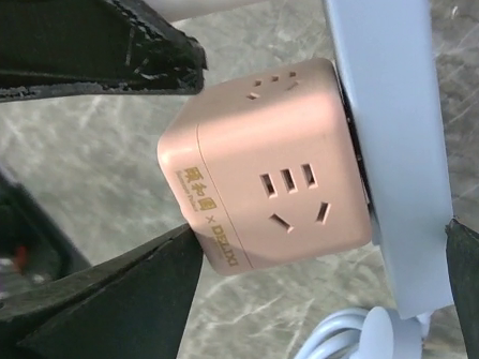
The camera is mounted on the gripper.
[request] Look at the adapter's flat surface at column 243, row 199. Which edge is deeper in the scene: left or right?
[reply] Left
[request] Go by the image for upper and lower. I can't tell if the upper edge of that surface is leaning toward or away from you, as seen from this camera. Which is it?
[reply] Toward
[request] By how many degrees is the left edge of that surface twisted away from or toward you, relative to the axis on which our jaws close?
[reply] Toward by 3°
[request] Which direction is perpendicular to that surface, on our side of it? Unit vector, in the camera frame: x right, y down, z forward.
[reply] [-0.16, 0.48, -0.86]
